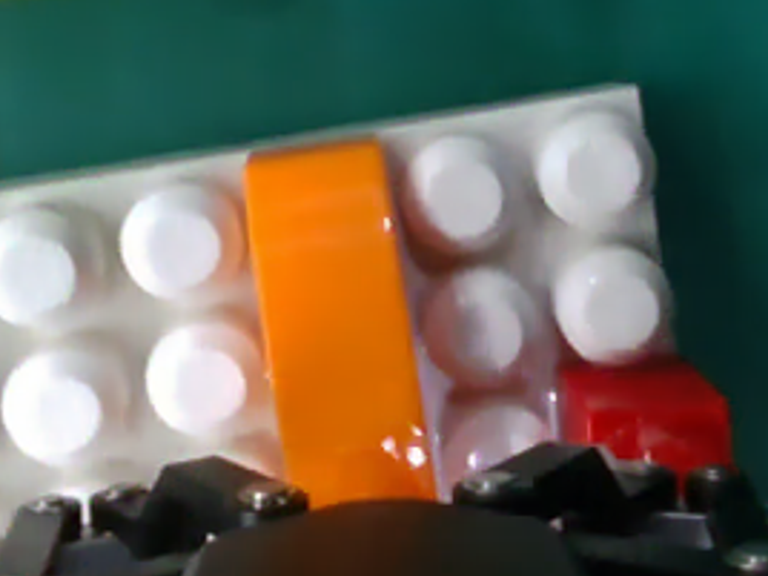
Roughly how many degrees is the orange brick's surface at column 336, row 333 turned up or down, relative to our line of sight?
8° down.
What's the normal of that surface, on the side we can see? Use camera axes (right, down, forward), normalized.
x=0.04, y=0.10, z=-0.99
